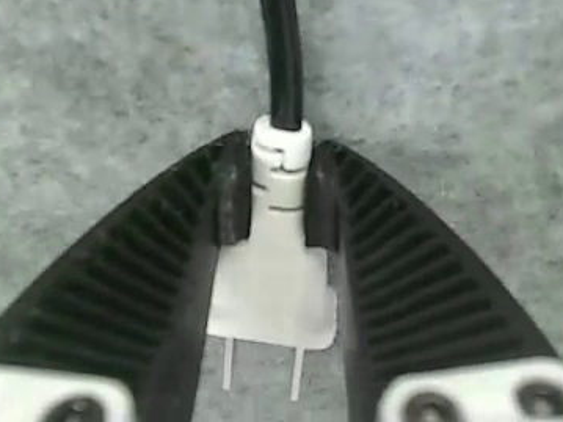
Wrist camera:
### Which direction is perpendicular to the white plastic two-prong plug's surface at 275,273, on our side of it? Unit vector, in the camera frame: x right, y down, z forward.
x=-0.04, y=0.62, z=-0.79

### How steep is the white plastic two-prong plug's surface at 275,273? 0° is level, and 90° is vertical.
3 degrees

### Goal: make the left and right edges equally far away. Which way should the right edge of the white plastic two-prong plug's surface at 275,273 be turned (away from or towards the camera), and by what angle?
turn it 4 degrees away from the camera

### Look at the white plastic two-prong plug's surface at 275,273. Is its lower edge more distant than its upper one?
yes

